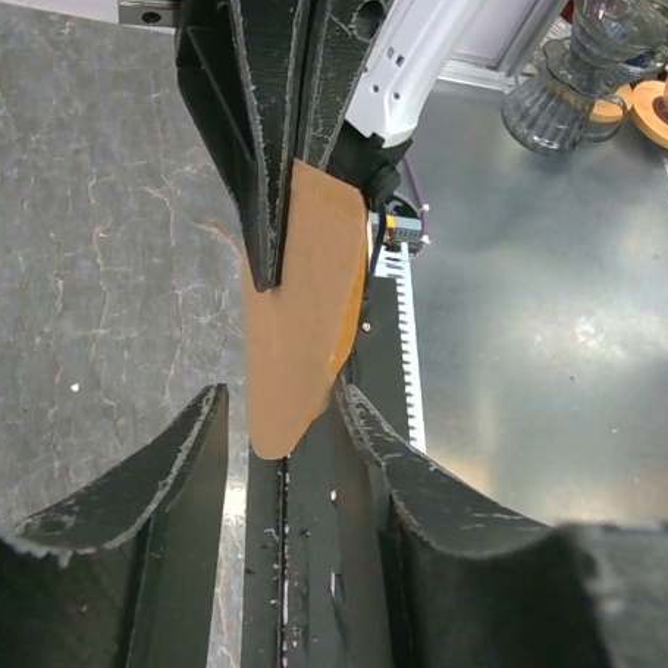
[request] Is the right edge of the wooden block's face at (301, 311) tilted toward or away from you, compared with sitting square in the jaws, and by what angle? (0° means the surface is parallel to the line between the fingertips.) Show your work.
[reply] Normal (right, down, forward): x=-0.92, y=0.02, z=-0.39
Line between the fingertips: x=1.00, y=0.00, z=0.08
Result: 71 degrees toward
